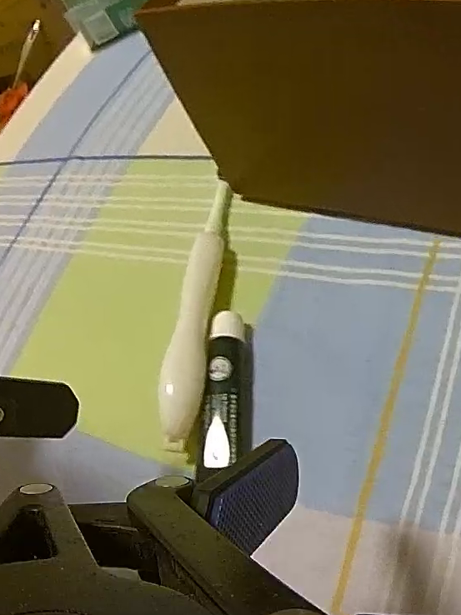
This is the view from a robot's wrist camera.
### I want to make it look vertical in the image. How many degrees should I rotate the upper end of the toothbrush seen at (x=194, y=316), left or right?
turn it left by 11°

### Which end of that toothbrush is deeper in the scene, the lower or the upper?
upper

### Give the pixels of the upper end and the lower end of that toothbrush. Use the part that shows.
(x=225, y=182) and (x=172, y=451)

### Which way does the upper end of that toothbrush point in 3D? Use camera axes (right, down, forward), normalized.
(0.12, -0.75, 0.65)

